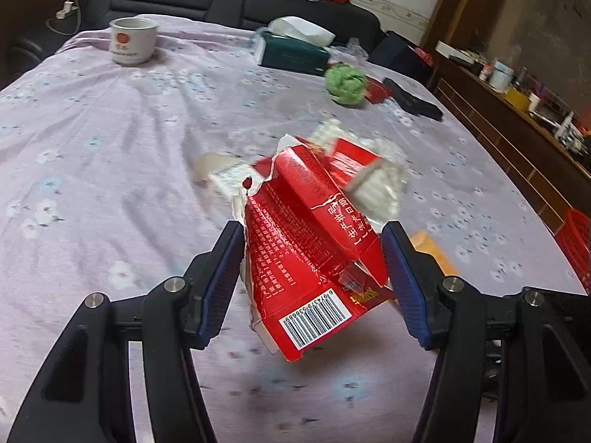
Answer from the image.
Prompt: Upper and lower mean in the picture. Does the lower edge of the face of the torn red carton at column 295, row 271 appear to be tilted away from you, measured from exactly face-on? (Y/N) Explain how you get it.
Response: Normal (right, down, forward): (-0.17, -0.31, -0.94)
Result: N

